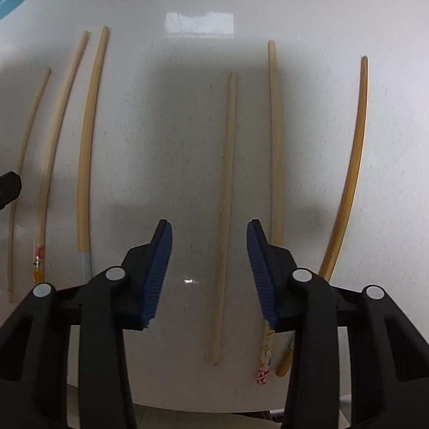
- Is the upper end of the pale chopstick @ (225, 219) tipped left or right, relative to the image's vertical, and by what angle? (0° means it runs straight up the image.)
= 4° right
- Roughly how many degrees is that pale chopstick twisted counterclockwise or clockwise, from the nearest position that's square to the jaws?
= 4° clockwise
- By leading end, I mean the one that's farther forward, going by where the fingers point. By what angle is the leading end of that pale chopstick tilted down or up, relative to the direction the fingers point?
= 67° up
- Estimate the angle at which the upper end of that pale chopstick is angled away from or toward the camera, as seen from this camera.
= 5° toward
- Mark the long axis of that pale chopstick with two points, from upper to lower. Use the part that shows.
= (233, 72) and (213, 364)
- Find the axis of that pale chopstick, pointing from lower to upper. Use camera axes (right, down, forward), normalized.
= (0.07, -1.00, -0.04)
